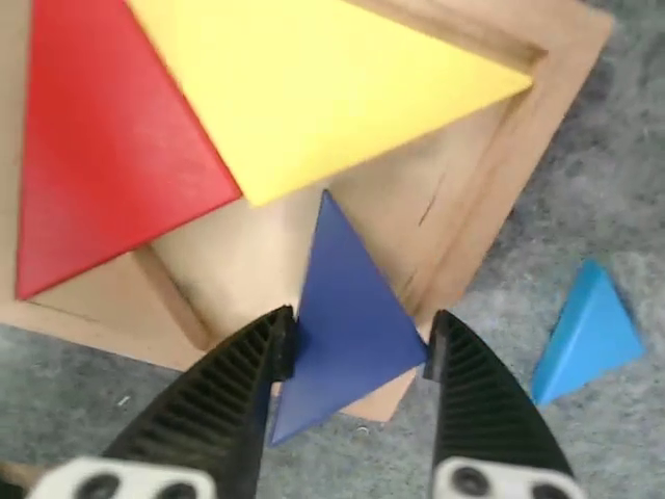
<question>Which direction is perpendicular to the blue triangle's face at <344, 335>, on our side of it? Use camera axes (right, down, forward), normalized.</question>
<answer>x=-0.13, y=0.19, z=-0.97</answer>
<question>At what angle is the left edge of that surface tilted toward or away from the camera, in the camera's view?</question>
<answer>6° away</answer>
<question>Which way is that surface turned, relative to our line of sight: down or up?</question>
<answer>down</answer>
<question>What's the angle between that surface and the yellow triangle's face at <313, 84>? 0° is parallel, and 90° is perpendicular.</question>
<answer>15°</answer>
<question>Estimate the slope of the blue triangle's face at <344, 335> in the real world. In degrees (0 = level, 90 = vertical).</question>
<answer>17°</answer>
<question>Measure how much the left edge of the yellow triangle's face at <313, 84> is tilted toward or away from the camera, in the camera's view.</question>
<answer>4° away</answer>
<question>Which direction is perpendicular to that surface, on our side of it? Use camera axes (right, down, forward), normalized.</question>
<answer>x=-0.03, y=0.42, z=-0.91</answer>
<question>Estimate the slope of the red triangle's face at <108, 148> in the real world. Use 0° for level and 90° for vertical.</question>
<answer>1°</answer>
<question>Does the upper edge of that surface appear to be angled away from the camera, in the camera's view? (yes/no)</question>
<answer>no</answer>
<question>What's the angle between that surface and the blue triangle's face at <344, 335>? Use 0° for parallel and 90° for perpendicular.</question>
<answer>16°</answer>
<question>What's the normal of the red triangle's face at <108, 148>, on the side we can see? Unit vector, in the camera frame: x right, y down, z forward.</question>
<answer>x=-0.03, y=0.43, z=-0.90</answer>
